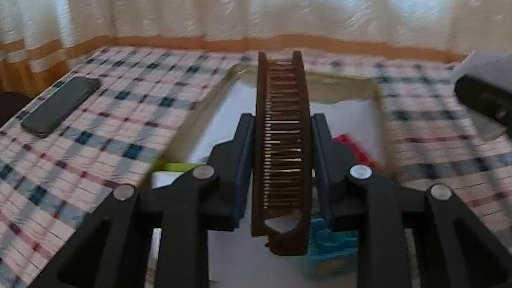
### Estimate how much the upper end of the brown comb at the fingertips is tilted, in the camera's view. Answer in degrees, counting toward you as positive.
-27

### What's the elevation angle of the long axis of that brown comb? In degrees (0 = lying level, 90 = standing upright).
22°

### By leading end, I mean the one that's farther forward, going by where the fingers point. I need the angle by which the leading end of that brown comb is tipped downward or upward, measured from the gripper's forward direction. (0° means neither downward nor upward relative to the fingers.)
Up by 30°

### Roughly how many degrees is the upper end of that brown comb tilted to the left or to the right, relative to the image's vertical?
Right by 1°

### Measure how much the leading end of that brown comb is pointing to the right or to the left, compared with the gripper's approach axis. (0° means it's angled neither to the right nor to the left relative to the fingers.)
Right by 1°

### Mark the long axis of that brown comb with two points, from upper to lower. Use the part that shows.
column 284, row 51 and column 280, row 255

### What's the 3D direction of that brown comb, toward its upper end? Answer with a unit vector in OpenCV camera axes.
[0.07, -0.90, 0.42]

